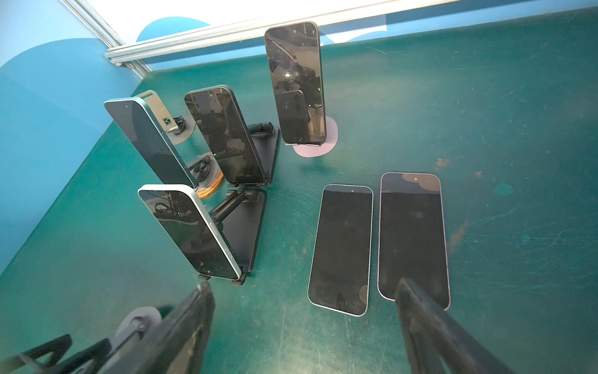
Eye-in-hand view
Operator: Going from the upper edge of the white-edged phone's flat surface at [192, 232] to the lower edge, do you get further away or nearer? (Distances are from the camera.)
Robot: Further away.
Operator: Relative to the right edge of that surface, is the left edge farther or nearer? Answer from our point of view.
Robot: Farther.
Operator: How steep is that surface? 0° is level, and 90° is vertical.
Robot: 64°.
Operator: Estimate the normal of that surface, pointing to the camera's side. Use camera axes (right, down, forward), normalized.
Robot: x=-0.24, y=0.62, z=-0.75
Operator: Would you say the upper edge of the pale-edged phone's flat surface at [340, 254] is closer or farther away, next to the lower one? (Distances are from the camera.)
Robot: Farther away.
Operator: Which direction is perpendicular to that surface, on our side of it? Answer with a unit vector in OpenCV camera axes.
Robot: x=-0.30, y=-0.41, z=-0.86
